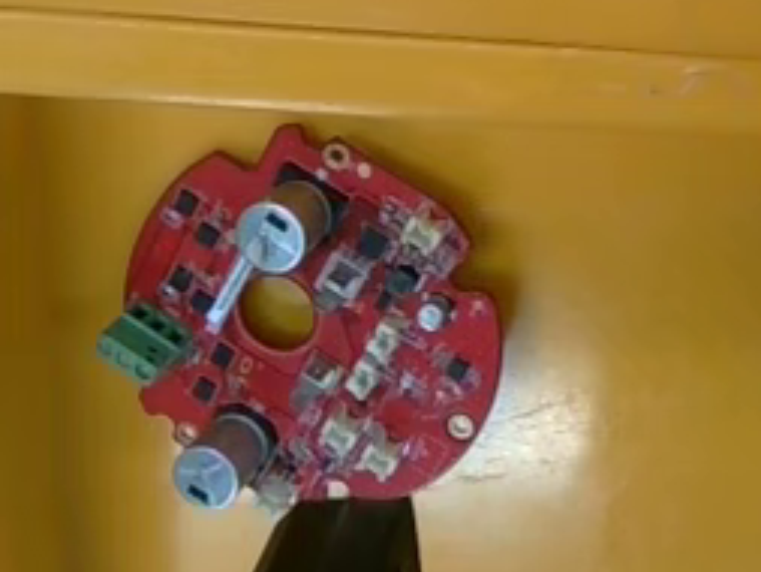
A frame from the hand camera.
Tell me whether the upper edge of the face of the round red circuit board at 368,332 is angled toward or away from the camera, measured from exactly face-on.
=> toward
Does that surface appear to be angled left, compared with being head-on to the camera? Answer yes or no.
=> yes
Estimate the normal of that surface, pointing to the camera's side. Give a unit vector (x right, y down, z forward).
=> [-0.38, 0.42, -0.83]
